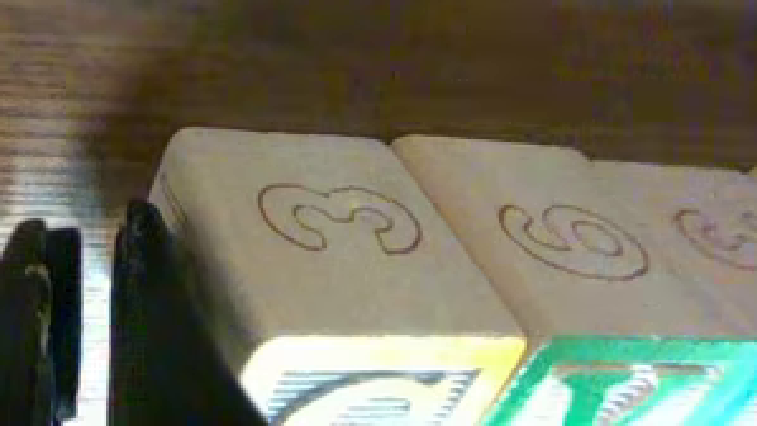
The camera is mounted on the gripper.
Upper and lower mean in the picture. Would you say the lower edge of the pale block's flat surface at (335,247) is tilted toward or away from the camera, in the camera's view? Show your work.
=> Normal (right, down, forward): x=0.37, y=-0.71, z=-0.60
Result: toward
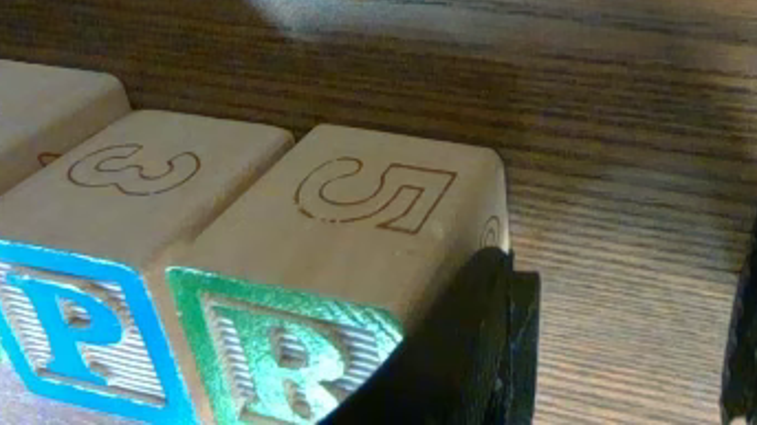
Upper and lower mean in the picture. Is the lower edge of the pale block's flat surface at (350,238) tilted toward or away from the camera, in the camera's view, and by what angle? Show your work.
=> Normal (right, down, forward): x=-0.16, y=-0.76, z=-0.63
Result: toward by 49 deg
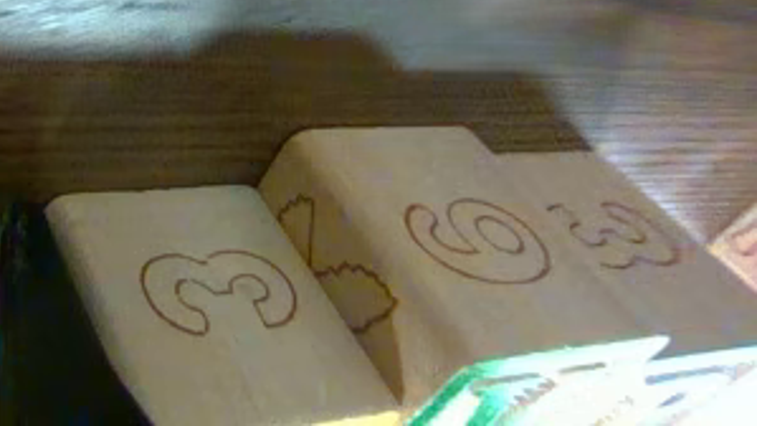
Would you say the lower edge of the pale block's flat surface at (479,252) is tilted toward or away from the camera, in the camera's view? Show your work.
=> Normal (right, down, forward): x=0.50, y=-0.63, z=-0.59
Result: toward
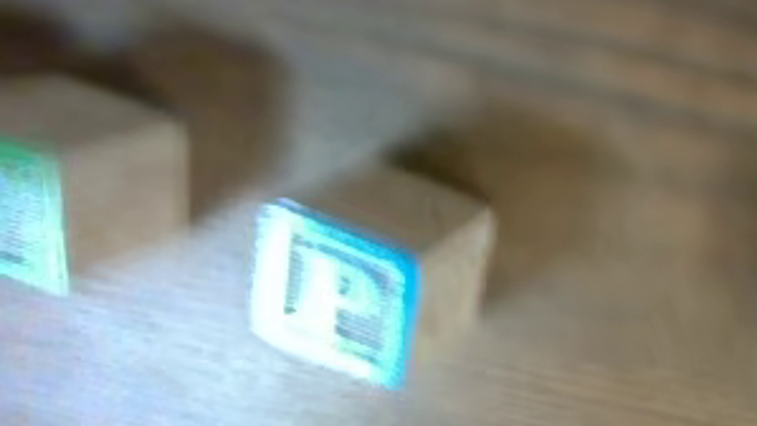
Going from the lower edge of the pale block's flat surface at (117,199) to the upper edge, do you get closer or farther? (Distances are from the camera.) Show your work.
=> Normal (right, down, forward): x=0.83, y=0.29, z=-0.47
Result: closer
